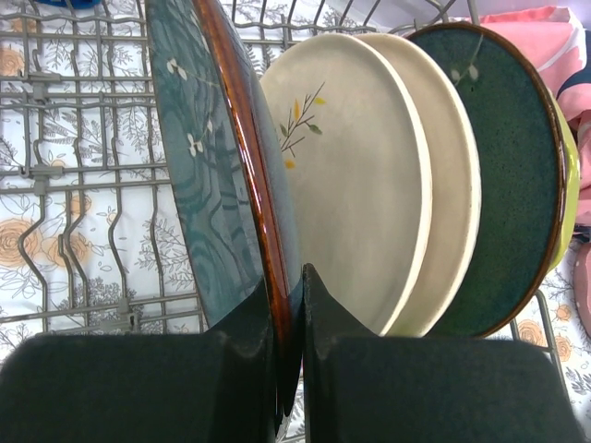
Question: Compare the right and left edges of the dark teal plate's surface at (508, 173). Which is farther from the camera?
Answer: Left.

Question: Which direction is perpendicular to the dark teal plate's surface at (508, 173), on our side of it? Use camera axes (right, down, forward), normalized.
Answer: x=-0.90, y=0.04, z=-0.44

